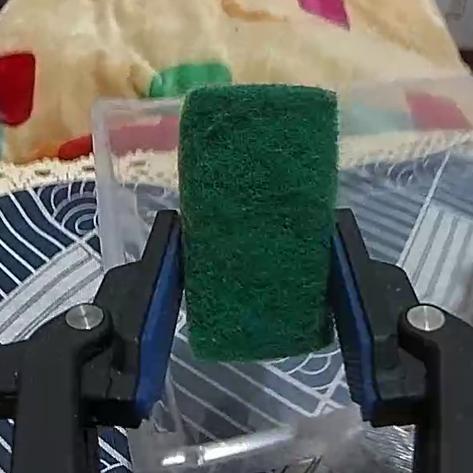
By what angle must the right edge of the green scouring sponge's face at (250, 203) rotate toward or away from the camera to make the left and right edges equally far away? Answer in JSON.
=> {"turn": "toward", "degrees": 2}
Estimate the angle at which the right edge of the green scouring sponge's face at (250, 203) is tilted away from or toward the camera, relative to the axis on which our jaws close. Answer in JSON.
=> {"direction": "away", "degrees": 2}
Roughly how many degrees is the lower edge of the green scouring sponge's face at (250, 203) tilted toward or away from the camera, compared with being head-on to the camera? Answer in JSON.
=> {"direction": "away", "degrees": 7}
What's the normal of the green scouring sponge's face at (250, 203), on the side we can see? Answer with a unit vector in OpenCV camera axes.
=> (0.01, 0.19, -0.98)
